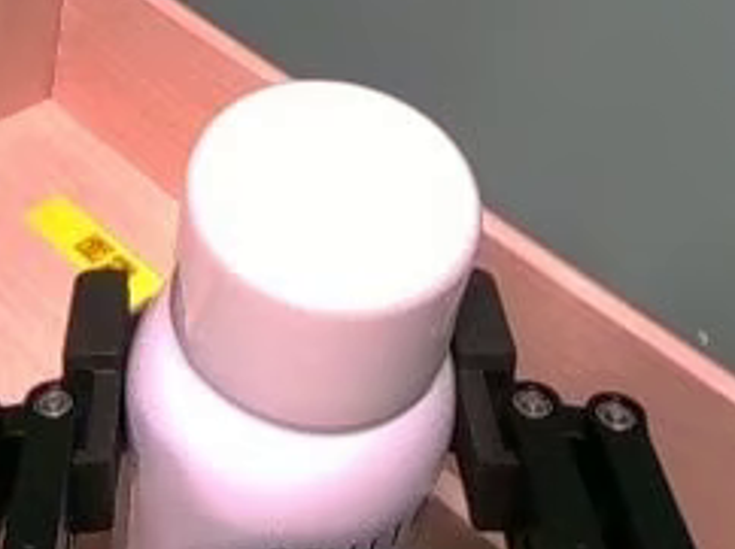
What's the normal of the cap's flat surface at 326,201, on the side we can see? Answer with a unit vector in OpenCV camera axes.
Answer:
(0.15, -0.63, -0.76)
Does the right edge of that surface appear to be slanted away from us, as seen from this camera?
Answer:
Yep.
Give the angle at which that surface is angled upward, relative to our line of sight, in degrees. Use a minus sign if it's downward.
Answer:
43
